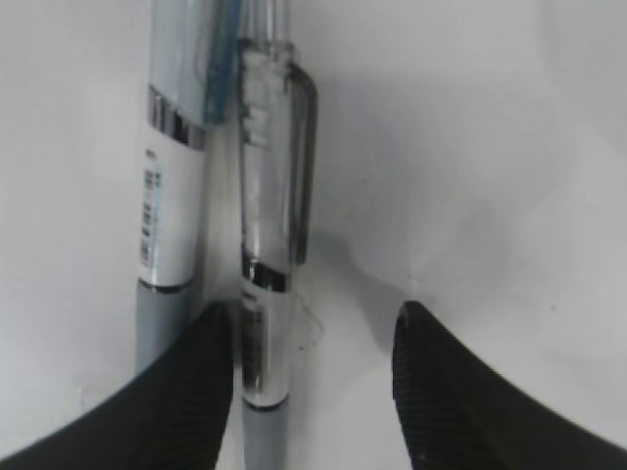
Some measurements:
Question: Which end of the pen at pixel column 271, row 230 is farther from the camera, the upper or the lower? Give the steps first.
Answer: Ends: upper column 281, row 0; lower column 261, row 469
Axis, lower to upper (right, down, forward): [0.07, -0.93, -0.37]
Result: the lower end

